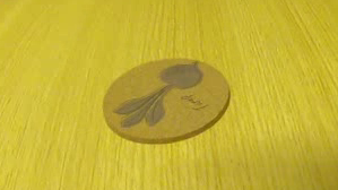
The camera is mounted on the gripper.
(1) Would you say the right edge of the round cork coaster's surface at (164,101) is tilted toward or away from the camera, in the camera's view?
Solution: Toward
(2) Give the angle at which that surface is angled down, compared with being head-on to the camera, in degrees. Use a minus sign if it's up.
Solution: -47
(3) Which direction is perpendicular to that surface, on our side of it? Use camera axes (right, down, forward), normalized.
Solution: [-0.15, -0.74, -0.66]
